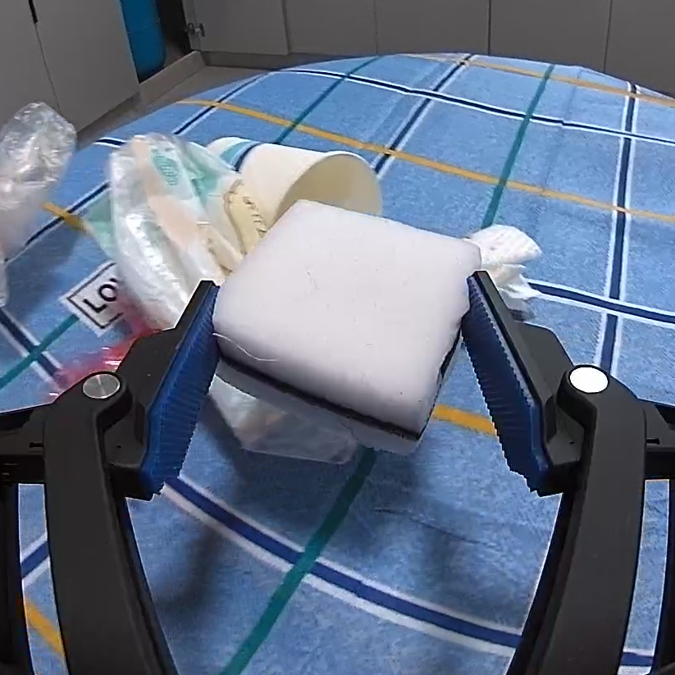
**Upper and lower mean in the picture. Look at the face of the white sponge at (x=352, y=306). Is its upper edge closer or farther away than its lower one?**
farther away

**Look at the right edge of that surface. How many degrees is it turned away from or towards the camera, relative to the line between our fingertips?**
0 degrees

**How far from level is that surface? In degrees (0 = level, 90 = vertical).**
6 degrees

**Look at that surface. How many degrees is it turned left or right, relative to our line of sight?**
right by 2 degrees

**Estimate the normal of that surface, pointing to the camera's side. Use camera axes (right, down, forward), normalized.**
x=0.00, y=-0.59, z=-0.81

